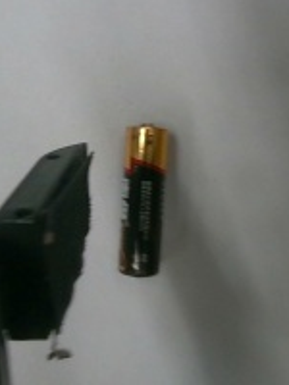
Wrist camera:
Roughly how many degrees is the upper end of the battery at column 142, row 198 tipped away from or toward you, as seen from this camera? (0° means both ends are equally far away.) 6° toward me
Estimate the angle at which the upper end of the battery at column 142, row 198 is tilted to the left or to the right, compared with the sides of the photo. 4° to the right
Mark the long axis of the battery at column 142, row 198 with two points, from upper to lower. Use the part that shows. column 147, row 124 and column 137, row 276
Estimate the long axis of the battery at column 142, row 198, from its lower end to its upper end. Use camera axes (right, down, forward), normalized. x=0.06, y=-0.99, z=-0.09
